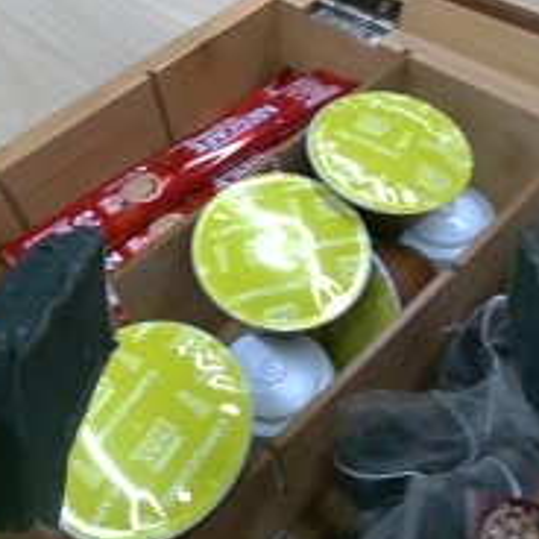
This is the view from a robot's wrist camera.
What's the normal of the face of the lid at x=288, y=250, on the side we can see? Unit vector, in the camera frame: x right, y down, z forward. [0.09, -0.44, -0.90]
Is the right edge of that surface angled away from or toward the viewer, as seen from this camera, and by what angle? 7° away
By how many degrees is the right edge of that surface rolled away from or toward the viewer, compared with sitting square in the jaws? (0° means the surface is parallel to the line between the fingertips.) 3° away
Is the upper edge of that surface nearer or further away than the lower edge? further away
